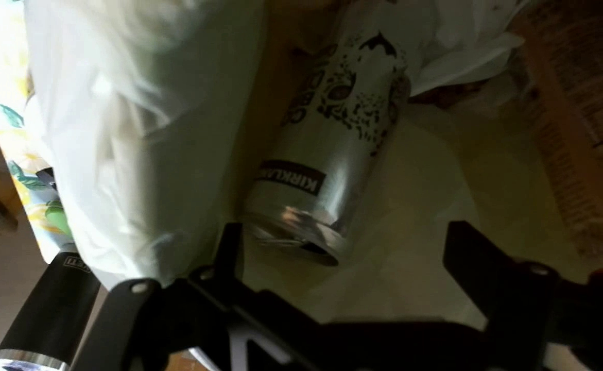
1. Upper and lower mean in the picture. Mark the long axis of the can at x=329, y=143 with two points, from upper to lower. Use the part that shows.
x=387, y=22 and x=278, y=252
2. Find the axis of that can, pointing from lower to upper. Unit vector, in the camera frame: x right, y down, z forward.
(0.42, -0.87, 0.27)
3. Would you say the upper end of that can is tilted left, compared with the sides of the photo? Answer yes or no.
no
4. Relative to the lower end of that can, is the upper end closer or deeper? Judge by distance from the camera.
deeper
